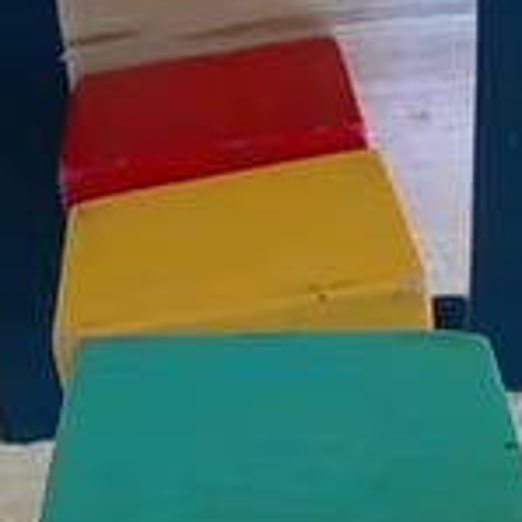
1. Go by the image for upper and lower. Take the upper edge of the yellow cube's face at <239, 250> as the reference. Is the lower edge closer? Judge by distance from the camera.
Yes.
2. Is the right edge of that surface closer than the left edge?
Yes.
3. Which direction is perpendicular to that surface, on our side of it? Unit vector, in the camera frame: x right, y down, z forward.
x=-0.15, y=-0.87, z=-0.48
